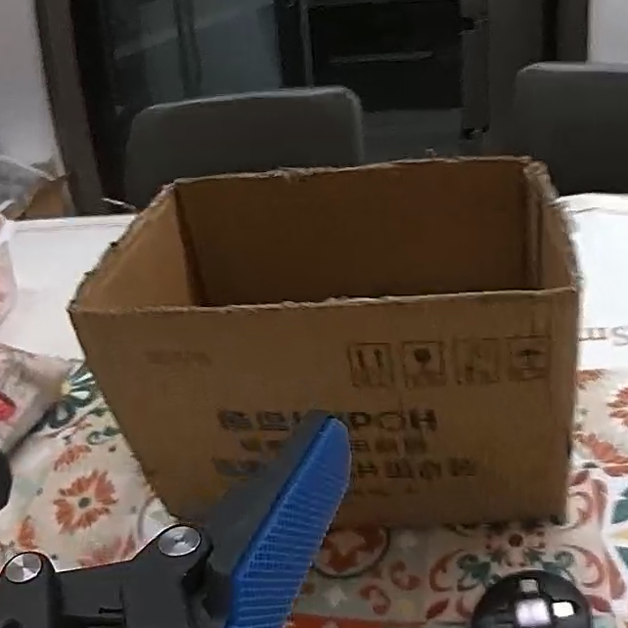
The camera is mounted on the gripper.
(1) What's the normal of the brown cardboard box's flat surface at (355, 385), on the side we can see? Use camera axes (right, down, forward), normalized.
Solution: [-0.19, 0.59, -0.79]
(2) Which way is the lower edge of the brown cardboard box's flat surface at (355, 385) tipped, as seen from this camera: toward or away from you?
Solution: away
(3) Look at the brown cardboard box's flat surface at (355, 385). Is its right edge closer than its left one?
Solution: yes
